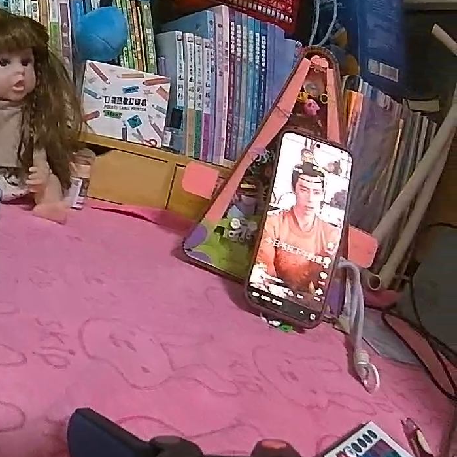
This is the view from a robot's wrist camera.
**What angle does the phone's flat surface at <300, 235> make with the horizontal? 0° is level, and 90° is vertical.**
66°

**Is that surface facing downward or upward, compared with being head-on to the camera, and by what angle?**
14° up

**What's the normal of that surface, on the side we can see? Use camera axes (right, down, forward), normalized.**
(0.04, -0.24, -0.97)

